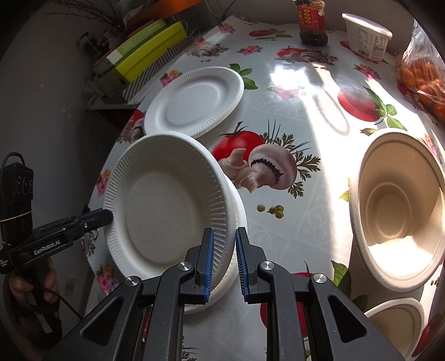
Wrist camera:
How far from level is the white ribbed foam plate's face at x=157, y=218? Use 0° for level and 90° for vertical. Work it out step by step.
Normal (right, down, forward): [-0.33, -0.14, -0.93]
Up: [-0.34, -0.39, -0.86]
Result: 15°
